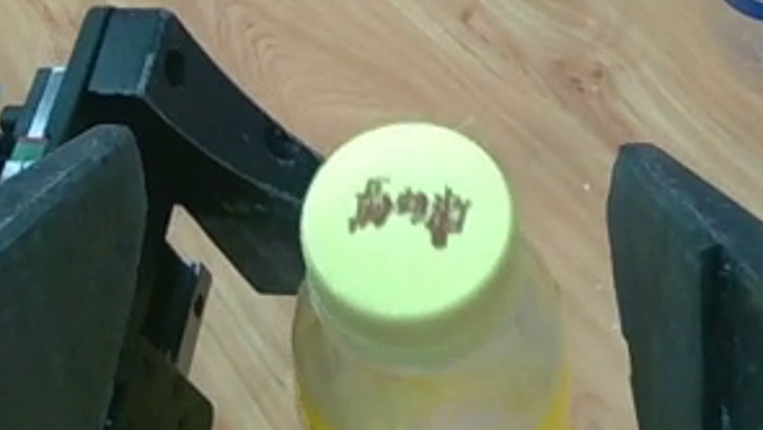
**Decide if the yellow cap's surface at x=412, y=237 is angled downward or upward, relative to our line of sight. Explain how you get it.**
Normal (right, down, forward): x=-0.16, y=-0.40, z=-0.90
Result: Upward

